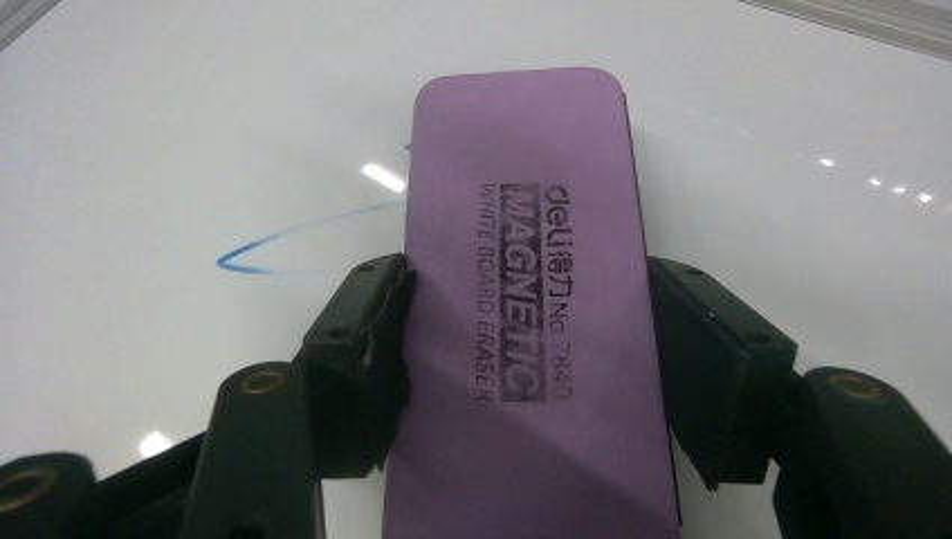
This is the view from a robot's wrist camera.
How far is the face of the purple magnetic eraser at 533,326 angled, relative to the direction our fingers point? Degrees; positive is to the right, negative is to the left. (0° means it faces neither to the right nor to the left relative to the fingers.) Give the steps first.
Normal (right, down, forward): (-0.09, -0.29, -0.95)
Fingers: (-0.01, -0.31, 0.95)
Result: -7
